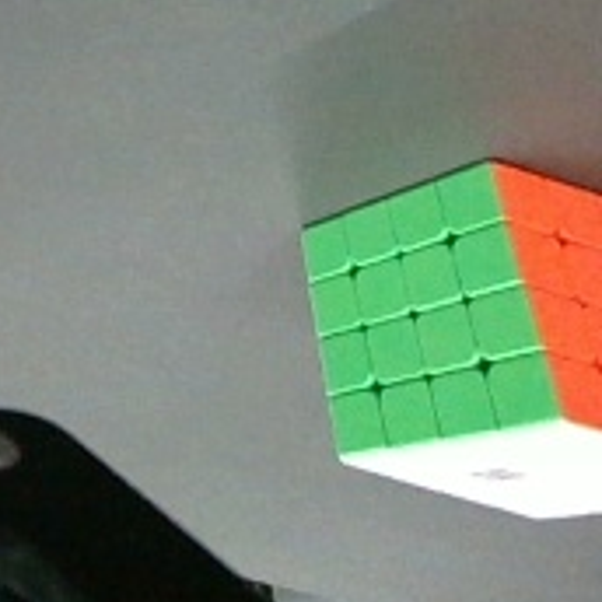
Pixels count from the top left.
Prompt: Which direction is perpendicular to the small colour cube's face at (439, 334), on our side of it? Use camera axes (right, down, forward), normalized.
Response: [-0.71, -0.17, -0.68]

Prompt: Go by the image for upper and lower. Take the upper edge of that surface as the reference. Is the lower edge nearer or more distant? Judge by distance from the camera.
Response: Nearer

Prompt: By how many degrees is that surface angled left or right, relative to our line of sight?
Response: Left by 43°

